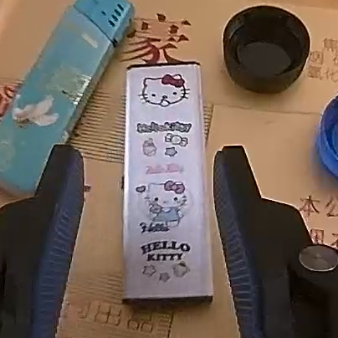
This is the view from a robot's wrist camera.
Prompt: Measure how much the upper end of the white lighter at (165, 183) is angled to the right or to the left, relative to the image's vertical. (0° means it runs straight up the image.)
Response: left by 3 deg

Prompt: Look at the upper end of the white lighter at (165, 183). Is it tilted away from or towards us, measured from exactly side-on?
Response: away

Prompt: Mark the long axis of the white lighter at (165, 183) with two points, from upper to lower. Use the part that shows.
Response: (159, 63) and (171, 303)

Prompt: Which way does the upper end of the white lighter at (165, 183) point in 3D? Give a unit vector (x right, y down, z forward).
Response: x=-0.05, y=-0.92, z=0.38

